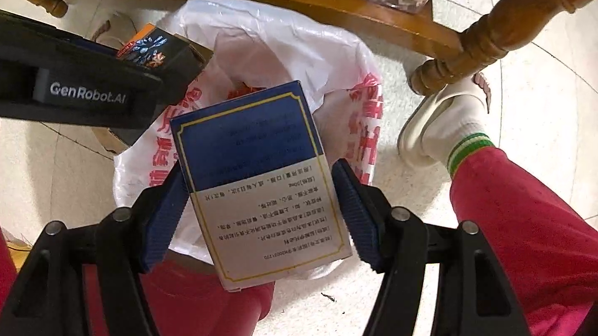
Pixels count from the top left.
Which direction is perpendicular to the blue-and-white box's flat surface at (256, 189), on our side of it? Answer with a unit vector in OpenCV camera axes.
[0.09, 0.03, -1.00]
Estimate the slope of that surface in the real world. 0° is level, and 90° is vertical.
5°
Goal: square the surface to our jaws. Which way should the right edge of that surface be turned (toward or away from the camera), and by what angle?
turn it away from the camera by 3°
